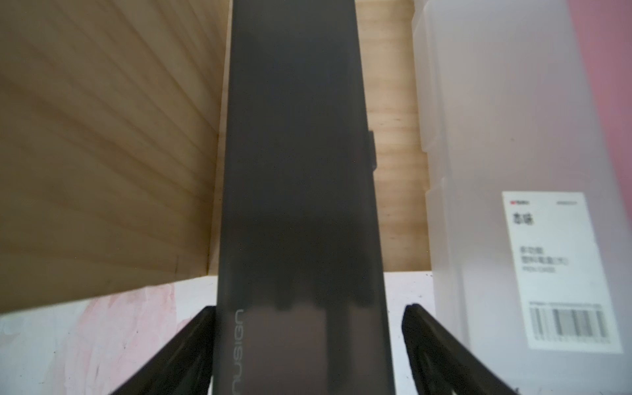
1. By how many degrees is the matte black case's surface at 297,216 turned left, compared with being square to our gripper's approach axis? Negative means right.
2
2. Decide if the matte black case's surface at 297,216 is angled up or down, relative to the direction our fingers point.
Up
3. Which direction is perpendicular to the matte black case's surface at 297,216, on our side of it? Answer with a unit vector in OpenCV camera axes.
[-0.02, -0.21, -0.98]
